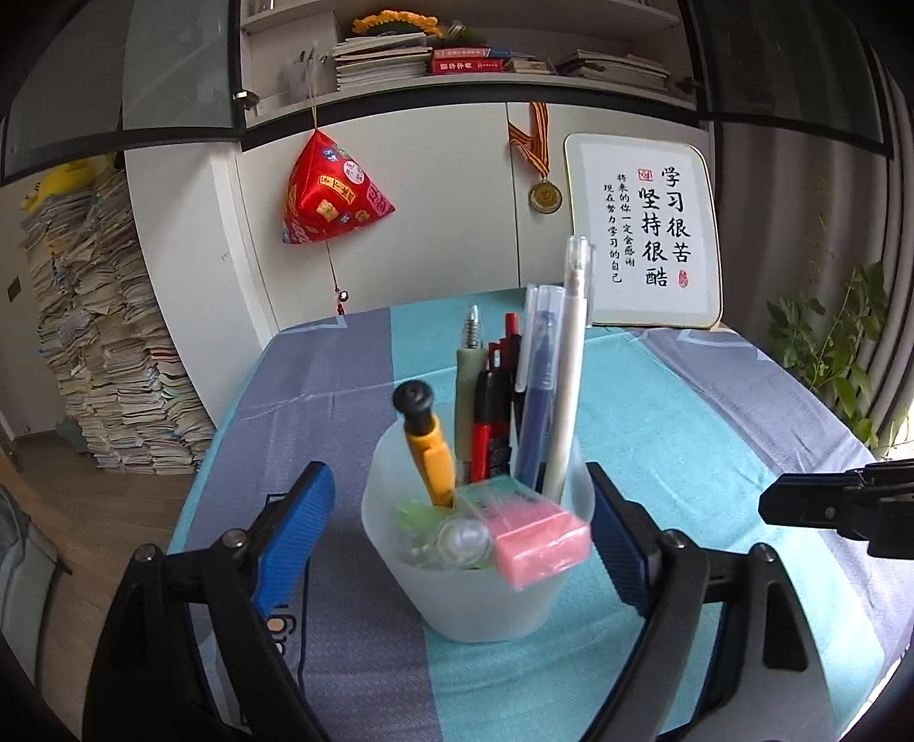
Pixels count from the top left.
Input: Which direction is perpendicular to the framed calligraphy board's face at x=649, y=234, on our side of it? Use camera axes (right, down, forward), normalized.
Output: [-0.20, 0.14, -0.97]
